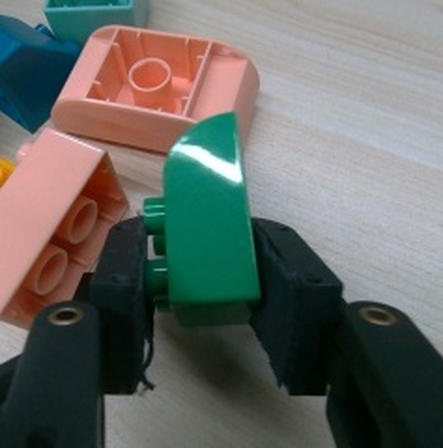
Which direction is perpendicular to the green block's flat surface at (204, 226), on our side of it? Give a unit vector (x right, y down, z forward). (0.02, -0.27, -0.96)
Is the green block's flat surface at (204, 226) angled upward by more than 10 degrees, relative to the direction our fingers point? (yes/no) Yes.
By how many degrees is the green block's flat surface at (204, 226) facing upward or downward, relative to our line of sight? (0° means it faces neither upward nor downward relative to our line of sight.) Upward by 15 degrees.
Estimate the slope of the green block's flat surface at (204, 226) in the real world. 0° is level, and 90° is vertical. 8 degrees.
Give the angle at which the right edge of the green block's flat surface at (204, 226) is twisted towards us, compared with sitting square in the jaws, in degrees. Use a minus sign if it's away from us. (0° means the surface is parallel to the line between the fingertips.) 7
